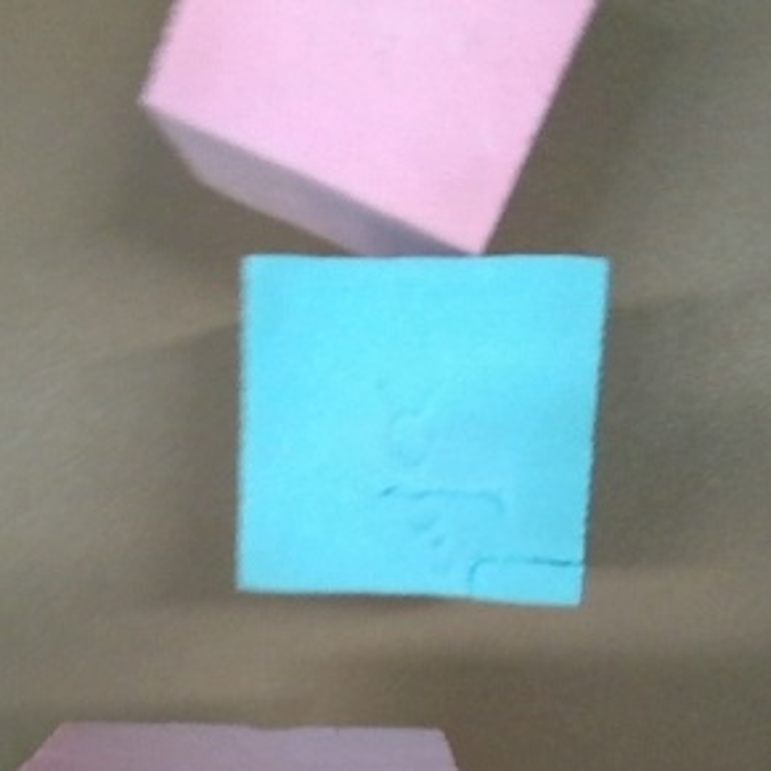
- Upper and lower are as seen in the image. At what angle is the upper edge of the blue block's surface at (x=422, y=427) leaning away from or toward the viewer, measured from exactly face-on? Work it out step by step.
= Normal (right, down, forward): x=-0.02, y=-0.06, z=-1.00
Result: 1° away from the viewer.
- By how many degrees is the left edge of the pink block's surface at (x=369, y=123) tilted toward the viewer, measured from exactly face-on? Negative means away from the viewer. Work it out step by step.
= Normal (right, down, forward): x=-0.02, y=-0.05, z=-1.00
Result: -2
